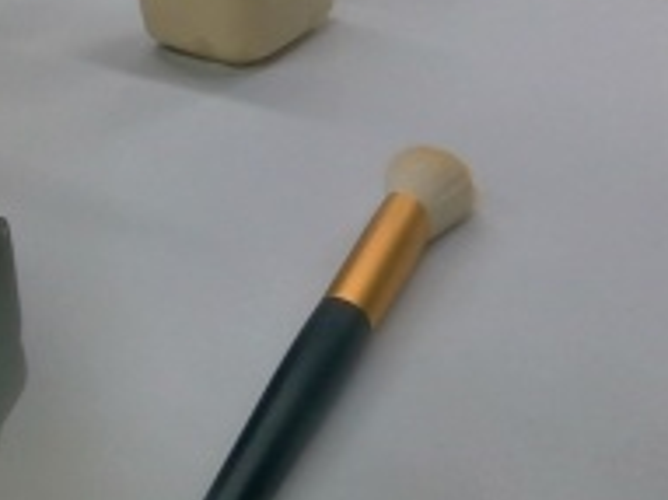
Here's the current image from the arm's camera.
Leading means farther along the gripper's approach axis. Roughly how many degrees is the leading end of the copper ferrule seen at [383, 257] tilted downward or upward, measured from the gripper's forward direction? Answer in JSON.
{"direction": "up", "degrees": 28}
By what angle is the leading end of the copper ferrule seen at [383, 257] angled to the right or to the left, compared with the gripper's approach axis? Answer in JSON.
{"direction": "right", "degrees": 30}
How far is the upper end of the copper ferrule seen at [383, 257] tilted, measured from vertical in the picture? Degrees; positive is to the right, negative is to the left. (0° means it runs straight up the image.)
30
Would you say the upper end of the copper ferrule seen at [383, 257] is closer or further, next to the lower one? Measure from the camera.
Further
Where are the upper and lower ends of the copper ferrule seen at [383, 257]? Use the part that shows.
[416, 200] and [350, 314]
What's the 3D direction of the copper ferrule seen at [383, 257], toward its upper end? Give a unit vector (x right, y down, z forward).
(0.44, -0.68, 0.59)
